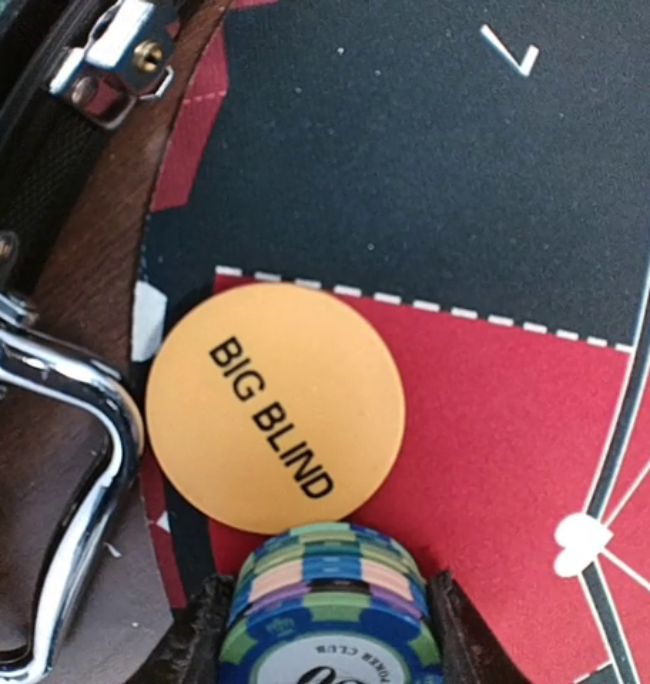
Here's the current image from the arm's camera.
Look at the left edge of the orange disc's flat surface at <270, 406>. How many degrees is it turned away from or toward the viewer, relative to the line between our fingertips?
2 degrees toward
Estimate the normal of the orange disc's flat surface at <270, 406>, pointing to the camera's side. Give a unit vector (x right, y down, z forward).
[0.02, 0.07, -1.00]
